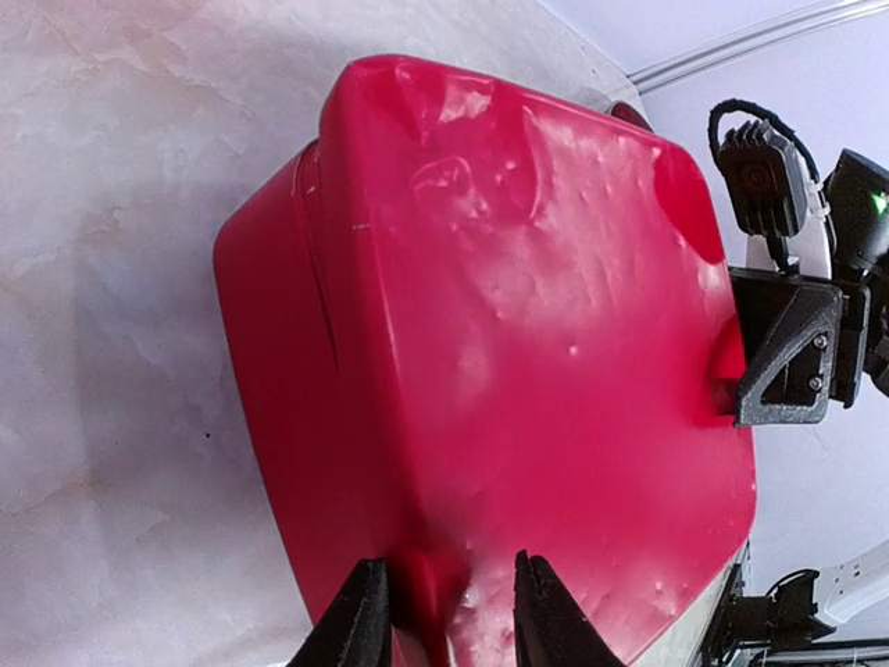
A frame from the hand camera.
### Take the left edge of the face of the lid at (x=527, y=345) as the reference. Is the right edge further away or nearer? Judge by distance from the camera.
further away

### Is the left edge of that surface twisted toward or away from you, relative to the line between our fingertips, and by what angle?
toward by 37°

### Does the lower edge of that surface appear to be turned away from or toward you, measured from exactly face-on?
toward

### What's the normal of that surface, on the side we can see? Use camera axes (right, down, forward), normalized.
(0.59, -0.14, -0.80)

